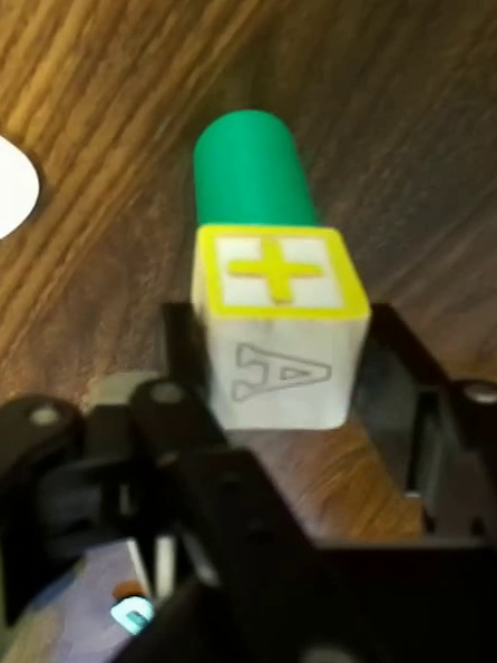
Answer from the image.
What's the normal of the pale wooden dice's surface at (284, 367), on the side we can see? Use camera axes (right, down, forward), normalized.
[0.14, 0.59, -0.79]
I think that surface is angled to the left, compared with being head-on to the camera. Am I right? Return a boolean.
False
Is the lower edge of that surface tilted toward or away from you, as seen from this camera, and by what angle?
Away by 40 degrees
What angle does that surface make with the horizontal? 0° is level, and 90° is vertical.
6 degrees
